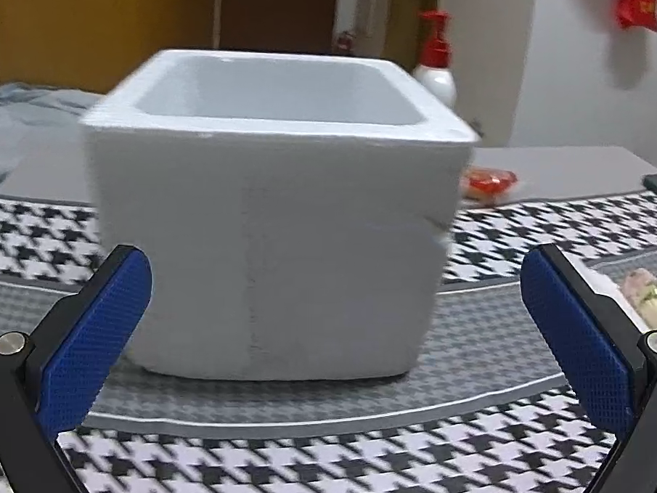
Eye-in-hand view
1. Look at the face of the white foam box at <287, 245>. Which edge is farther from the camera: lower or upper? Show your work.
Normal (right, down, forward): [0.13, 0.58, -0.80]
Result: lower
